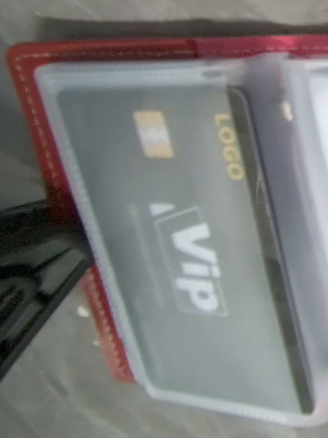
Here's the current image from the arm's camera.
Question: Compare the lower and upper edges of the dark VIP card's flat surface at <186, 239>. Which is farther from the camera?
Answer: lower

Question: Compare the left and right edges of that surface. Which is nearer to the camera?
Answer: right

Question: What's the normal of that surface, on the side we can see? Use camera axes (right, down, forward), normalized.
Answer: [-0.69, 0.49, -0.53]

